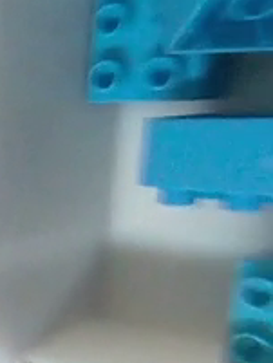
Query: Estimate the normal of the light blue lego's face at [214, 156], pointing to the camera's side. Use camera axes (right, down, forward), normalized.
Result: (-0.51, 0.13, -0.85)
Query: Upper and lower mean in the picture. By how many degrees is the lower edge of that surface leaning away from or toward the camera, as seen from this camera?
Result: away by 7°
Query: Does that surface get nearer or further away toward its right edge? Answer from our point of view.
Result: nearer
